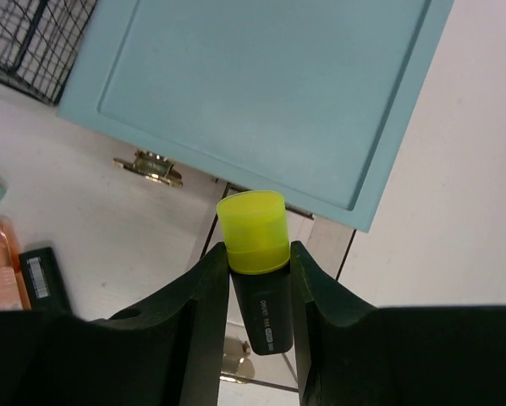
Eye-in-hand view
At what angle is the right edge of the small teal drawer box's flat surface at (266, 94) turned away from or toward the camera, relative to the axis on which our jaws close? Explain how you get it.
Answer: Normal (right, down, forward): [0.20, 0.09, -0.98]
Line between the fingertips: [1.00, -0.01, -0.06]
Result: 15 degrees away
